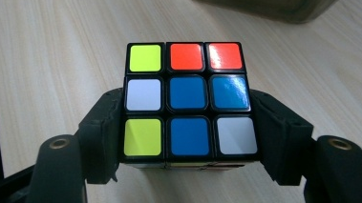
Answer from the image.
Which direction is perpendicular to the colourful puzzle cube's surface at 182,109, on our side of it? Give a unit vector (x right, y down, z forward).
(0.05, -0.31, -0.95)
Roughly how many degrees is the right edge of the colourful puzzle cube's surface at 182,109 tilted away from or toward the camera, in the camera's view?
4° away from the camera.
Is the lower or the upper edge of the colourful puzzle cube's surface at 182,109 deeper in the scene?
The upper edge.
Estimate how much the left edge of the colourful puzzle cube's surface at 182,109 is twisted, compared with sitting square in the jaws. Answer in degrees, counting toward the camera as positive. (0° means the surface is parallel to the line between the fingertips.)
-1
